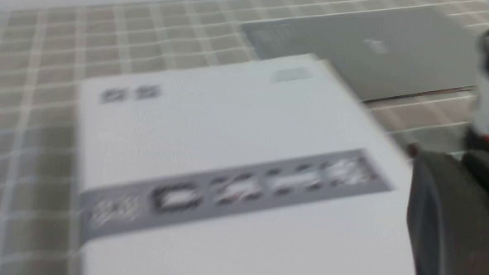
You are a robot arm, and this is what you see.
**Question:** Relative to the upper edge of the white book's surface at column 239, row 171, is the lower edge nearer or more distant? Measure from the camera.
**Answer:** nearer

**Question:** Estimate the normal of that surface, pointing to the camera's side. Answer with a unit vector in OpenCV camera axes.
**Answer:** (0.02, -0.80, -0.59)

